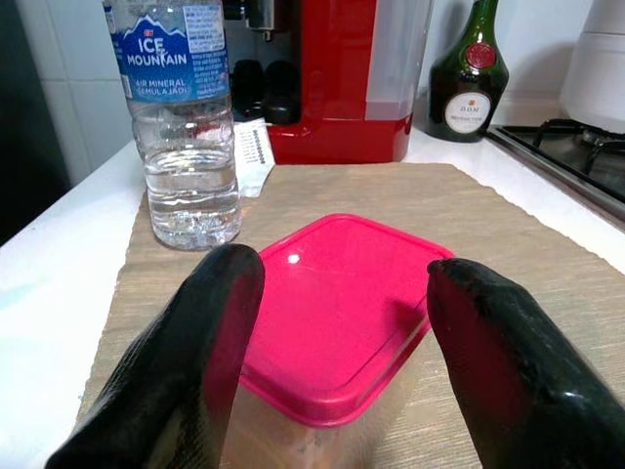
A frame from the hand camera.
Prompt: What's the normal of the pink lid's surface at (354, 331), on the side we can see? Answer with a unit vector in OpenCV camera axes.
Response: [0.03, -0.86, -0.51]

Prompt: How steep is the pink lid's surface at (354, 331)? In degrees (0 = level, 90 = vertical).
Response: 1 degree.

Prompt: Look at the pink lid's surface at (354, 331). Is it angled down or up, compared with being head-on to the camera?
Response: Up.

